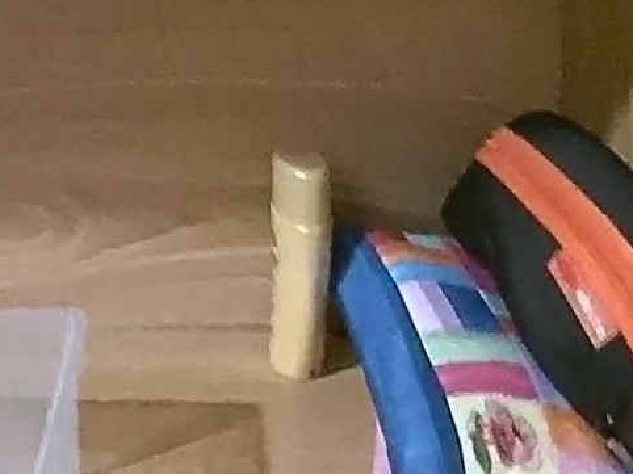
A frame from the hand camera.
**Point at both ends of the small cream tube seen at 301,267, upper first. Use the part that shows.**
299,152 and 296,382

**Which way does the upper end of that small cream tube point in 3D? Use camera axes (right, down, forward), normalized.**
x=0.05, y=-0.92, z=-0.39

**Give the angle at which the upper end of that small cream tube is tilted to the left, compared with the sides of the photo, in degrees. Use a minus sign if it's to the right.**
-1

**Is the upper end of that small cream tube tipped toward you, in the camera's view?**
Yes

